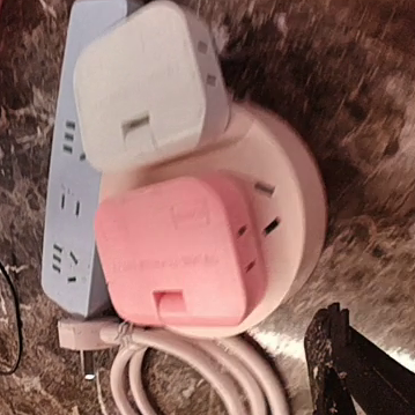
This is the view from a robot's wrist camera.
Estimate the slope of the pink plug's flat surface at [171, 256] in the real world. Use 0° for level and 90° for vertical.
4°
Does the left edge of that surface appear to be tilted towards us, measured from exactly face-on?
no
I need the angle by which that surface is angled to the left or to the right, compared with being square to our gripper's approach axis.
43° left
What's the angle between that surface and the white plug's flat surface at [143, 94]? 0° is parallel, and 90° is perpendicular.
3°
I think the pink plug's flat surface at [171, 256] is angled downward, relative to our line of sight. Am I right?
yes
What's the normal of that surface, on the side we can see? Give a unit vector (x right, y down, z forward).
(-0.51, 0.21, -0.83)
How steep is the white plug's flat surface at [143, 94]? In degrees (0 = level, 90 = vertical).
1°
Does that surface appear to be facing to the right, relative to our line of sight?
no
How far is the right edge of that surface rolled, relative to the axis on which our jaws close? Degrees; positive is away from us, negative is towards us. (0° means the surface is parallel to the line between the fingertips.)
-42
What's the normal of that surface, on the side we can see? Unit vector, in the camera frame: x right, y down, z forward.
(-0.53, 0.16, -0.83)
